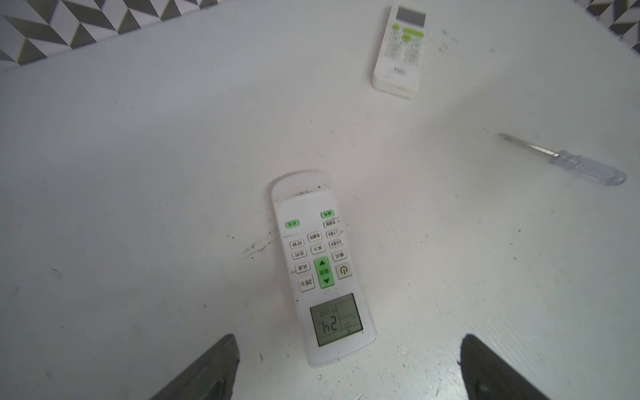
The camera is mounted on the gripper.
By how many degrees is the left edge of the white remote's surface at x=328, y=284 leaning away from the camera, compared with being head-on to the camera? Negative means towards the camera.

-2

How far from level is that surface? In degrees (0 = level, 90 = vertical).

0°

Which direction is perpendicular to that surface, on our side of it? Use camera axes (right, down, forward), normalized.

x=0.00, y=-0.41, z=-0.91

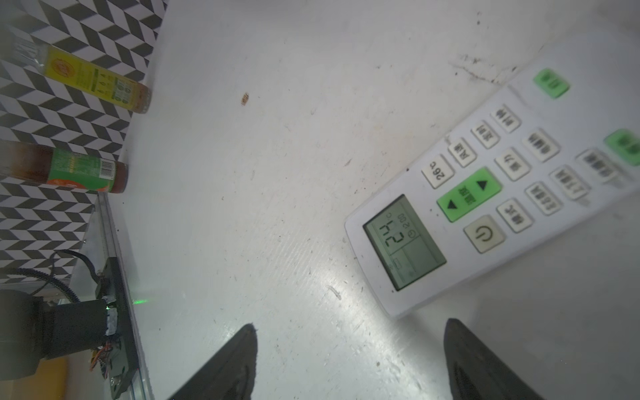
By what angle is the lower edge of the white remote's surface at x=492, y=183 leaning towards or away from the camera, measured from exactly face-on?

towards by 13°

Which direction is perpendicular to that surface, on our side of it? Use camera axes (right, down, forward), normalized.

x=-0.60, y=-0.17, z=-0.78

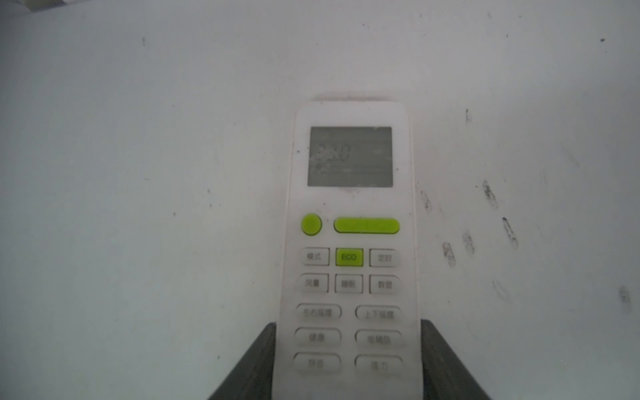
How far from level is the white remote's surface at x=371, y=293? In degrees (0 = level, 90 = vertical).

1°

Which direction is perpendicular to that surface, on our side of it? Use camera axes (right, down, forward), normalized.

x=-0.14, y=-0.27, z=-0.95

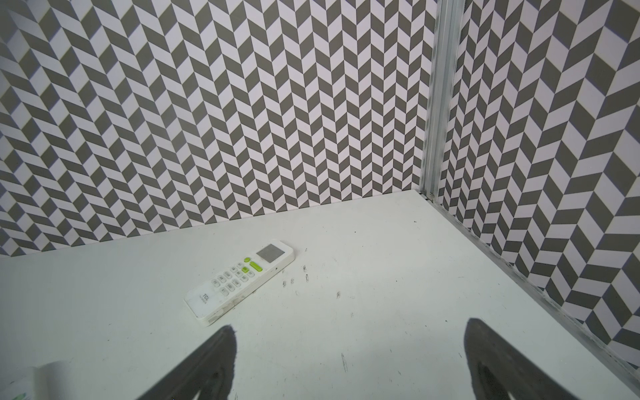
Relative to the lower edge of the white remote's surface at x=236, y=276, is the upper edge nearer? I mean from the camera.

no

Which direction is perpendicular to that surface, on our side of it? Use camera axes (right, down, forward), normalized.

x=-0.11, y=-0.88, z=-0.47

